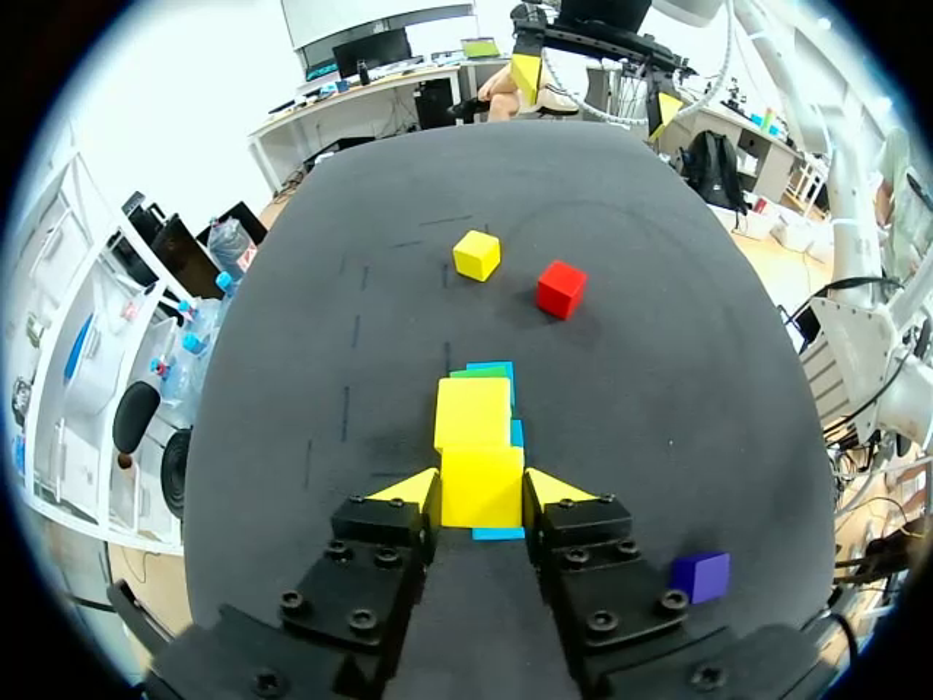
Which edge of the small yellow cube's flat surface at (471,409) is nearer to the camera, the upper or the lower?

Lower

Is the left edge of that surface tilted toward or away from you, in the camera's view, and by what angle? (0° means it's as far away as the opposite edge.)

Away by 5°

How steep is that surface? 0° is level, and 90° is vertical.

1°

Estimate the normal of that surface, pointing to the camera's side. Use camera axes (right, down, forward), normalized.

[-0.10, -0.51, -0.86]

